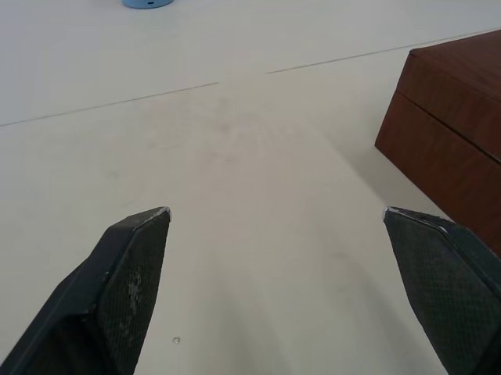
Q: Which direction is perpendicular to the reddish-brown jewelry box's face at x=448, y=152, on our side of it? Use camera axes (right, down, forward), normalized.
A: x=-0.91, y=0.28, z=-0.29
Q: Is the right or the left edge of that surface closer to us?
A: right
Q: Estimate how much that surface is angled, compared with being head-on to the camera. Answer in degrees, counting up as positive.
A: -17
